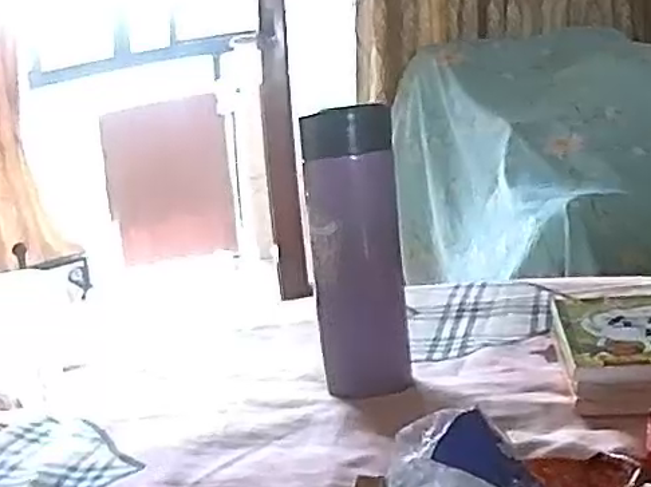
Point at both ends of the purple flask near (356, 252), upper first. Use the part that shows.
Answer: (346, 105) and (370, 398)
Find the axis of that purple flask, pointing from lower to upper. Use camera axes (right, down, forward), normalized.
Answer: x=-0.11, y=-0.99, z=-0.09
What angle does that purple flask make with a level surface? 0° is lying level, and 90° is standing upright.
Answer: 85°
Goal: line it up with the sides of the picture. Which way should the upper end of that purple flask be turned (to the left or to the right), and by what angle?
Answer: turn it 5° to the right
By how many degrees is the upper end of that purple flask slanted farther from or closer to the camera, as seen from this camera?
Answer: 6° closer to the camera
